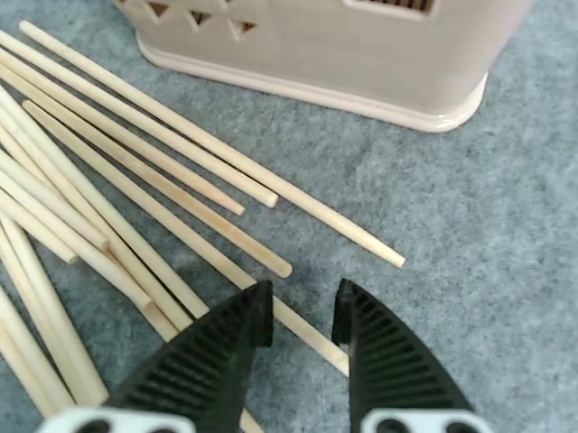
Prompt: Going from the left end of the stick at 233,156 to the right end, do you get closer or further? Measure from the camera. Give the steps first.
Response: Ends: right 403,263; left 20,24
Axis, left to right (right, down, forward): (0.82, 0.53, -0.22)
Result: closer

